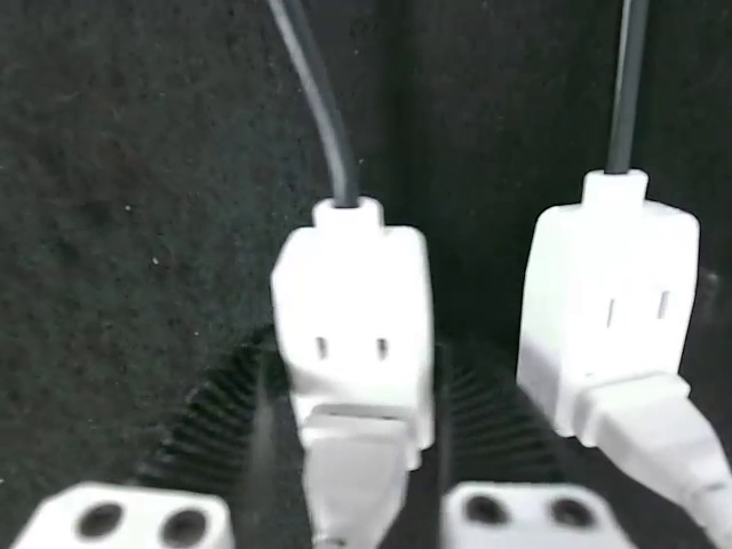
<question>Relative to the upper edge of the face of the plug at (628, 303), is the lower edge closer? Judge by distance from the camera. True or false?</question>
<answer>false</answer>
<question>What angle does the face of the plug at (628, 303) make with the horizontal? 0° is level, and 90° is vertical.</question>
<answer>0 degrees</answer>
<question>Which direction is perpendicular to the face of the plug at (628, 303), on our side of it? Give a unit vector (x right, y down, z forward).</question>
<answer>(0.06, 0.37, -0.93)</answer>
